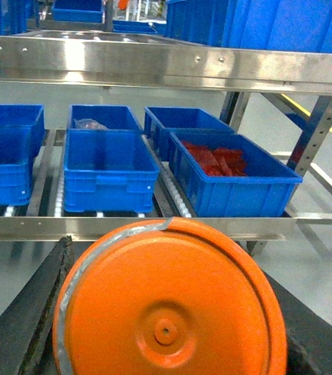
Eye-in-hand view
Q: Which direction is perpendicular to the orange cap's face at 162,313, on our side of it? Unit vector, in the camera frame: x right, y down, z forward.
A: (0.15, -0.10, -0.98)
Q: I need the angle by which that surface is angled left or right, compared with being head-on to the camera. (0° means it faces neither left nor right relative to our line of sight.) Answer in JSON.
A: {"direction": "right", "degrees": 8}
